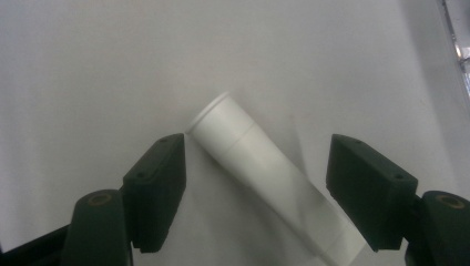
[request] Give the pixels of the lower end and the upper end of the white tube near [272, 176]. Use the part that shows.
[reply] [354, 258] and [205, 108]
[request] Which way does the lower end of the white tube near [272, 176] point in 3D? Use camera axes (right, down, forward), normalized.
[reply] (0.71, 0.71, 0.03)
